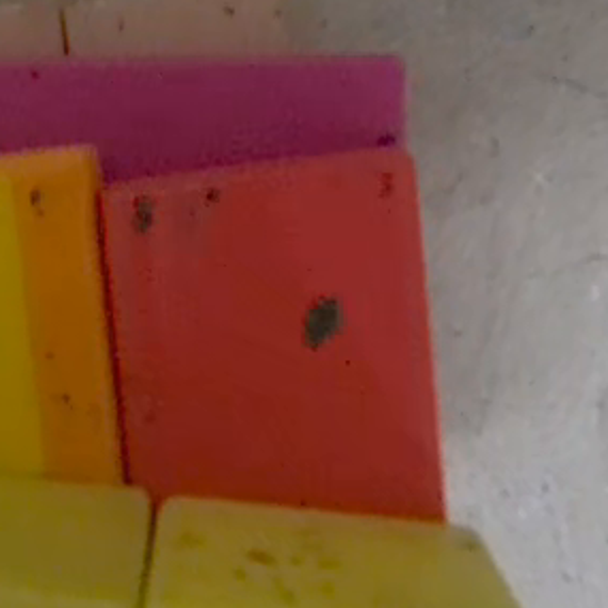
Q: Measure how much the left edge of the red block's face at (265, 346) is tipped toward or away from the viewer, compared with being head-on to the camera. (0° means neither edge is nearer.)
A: 1 degree toward
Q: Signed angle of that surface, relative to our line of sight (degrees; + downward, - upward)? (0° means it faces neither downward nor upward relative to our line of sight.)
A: 9
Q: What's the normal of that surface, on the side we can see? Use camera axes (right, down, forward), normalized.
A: [0.04, 0.14, -0.99]
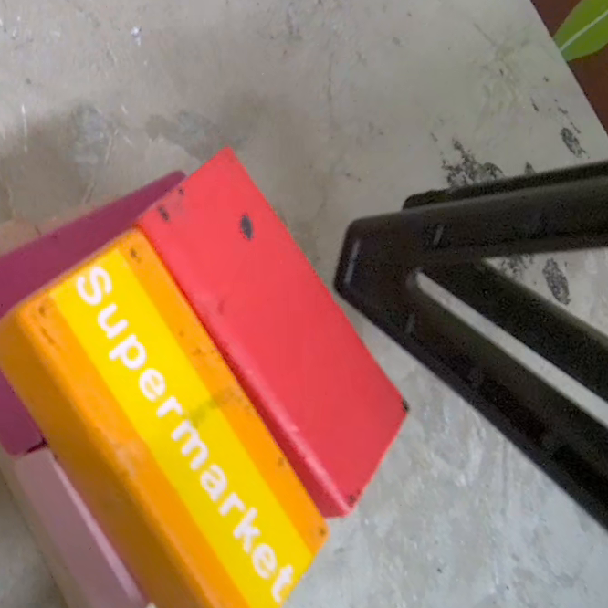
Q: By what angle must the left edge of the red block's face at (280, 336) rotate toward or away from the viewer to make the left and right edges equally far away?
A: turn it 46 degrees away from the viewer
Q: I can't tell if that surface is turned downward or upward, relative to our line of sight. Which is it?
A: up
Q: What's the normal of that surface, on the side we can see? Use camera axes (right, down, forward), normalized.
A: [0.71, -0.32, -0.62]
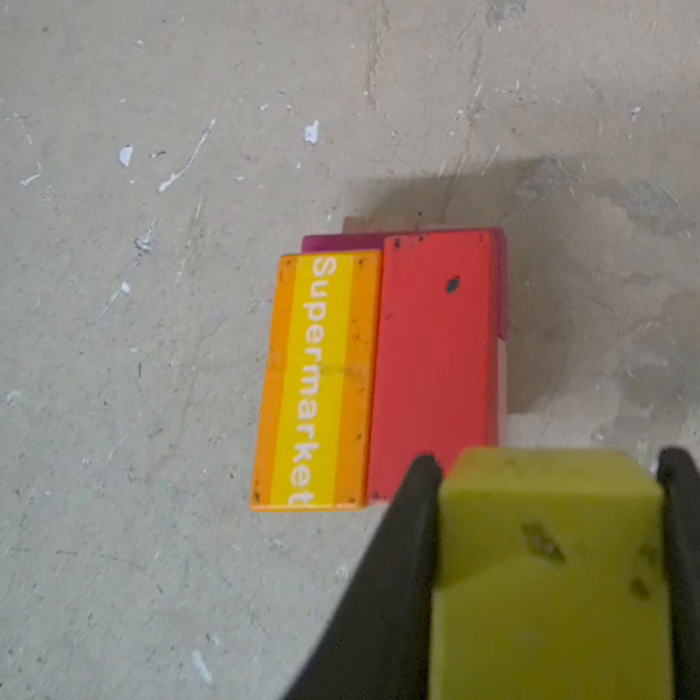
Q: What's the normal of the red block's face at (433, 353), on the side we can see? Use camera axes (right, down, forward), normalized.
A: [-0.35, -0.10, -0.93]
